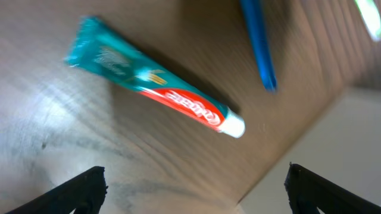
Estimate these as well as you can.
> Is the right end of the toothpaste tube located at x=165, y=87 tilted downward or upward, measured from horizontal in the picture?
down
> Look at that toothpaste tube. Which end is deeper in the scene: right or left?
right
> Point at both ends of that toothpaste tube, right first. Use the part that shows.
x=244, y=130 and x=73, y=37
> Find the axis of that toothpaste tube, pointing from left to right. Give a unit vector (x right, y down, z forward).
[0.83, 0.44, 0.35]
